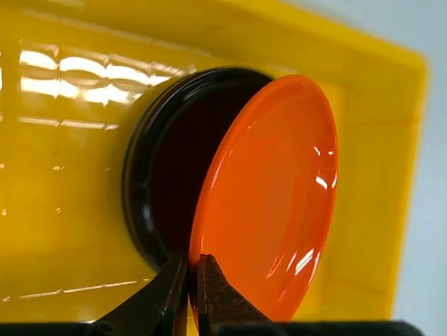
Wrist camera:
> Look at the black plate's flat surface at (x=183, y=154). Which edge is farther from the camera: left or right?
right
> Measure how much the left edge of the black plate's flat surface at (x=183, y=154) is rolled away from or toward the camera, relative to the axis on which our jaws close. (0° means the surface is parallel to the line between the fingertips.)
toward by 33°
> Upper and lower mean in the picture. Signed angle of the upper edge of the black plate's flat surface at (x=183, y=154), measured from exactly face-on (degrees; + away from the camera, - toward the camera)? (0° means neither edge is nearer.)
-3
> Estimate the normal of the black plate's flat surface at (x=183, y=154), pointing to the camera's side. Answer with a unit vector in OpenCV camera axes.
[0.58, 0.07, -0.81]
